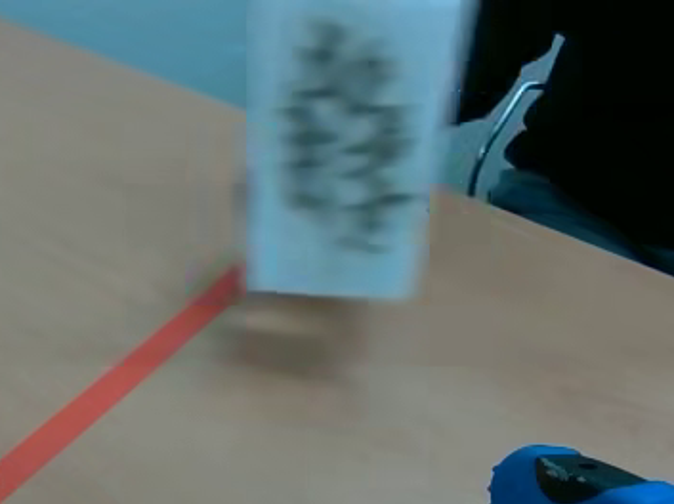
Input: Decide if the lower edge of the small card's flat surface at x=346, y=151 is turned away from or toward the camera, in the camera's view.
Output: away
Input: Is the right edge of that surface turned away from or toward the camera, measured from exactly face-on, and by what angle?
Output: 0 degrees
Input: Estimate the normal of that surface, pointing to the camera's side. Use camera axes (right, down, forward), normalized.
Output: [-0.01, 0.43, -0.90]
